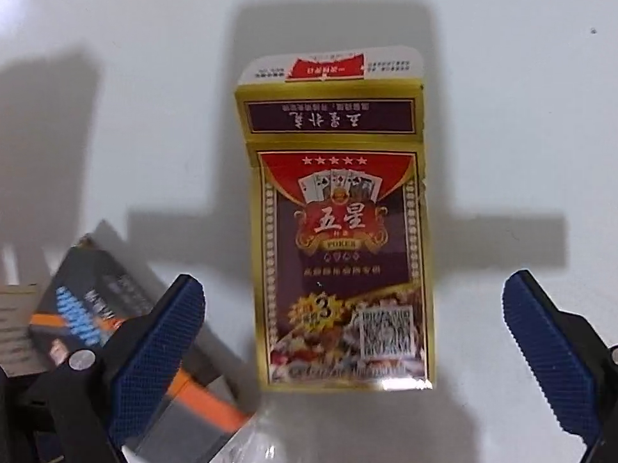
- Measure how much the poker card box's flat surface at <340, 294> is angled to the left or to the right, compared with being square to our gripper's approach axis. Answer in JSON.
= {"direction": "left", "degrees": 3}
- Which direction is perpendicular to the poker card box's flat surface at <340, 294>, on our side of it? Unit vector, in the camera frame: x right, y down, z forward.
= x=-0.16, y=-0.06, z=-0.98
